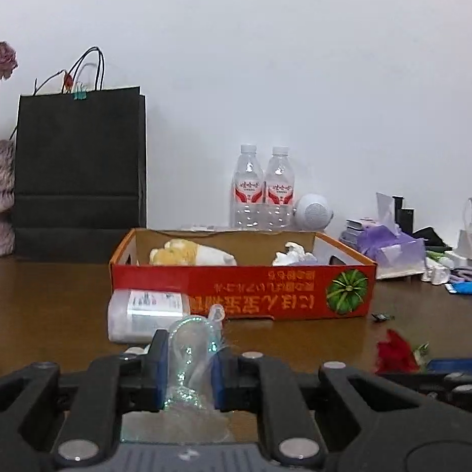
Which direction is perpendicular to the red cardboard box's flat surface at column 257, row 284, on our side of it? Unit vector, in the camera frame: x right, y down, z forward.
(0.15, 0.24, -0.96)
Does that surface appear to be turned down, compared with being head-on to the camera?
Yes.
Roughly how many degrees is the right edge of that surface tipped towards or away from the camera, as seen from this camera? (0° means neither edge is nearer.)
12° away.
